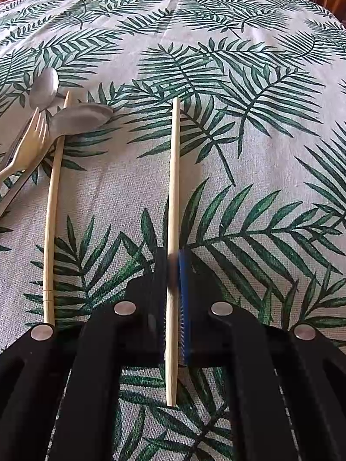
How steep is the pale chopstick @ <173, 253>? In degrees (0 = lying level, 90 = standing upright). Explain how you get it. Ends: upper <175, 97>; lower <171, 406>
Axis, lower to upper (right, down, forward): (0.01, -0.93, 0.37)
Up: (0.00, -0.41, -0.91)
Result: 2 degrees
